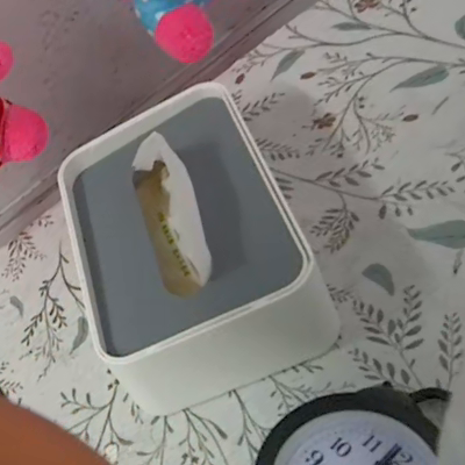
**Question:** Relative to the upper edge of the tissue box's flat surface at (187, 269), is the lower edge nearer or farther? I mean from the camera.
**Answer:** Nearer.

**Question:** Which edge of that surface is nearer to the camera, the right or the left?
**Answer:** Right.

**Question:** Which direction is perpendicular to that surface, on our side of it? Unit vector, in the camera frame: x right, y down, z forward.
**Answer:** (-0.35, -0.60, -0.72)

